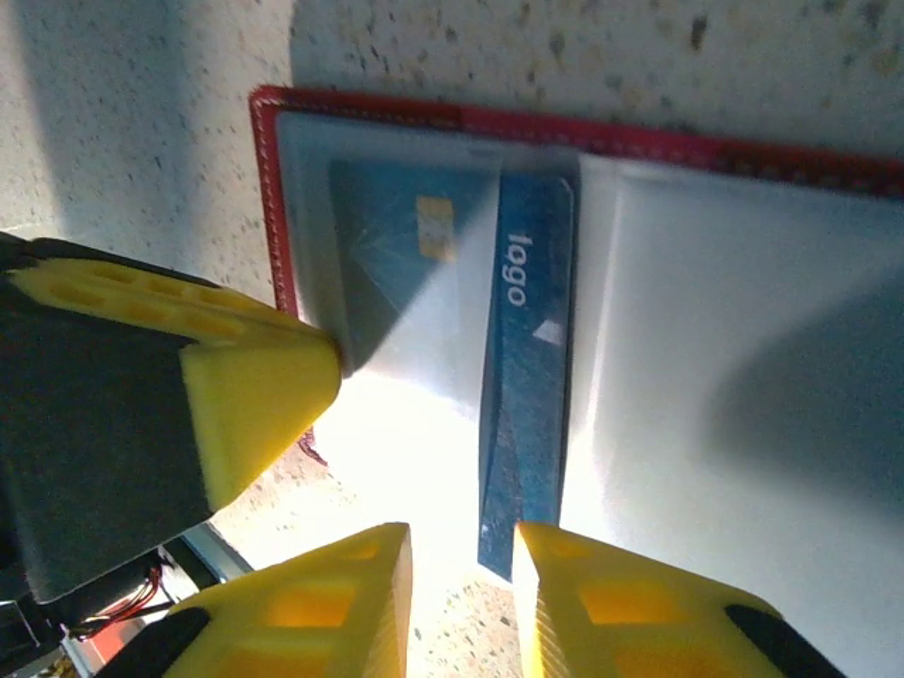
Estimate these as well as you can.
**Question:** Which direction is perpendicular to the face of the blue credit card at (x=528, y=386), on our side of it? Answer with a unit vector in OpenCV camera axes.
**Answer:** x=-0.63, y=0.35, z=-0.70

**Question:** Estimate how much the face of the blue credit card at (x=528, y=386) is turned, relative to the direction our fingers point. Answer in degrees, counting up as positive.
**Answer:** 0

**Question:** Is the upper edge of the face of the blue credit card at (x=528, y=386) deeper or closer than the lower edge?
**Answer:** closer

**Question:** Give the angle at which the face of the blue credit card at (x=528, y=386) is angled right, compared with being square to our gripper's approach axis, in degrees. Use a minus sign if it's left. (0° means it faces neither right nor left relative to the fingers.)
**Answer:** -38

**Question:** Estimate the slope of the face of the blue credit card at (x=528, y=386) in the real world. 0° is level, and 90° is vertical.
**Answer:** 2 degrees

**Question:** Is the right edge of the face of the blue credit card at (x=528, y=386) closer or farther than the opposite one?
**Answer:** closer

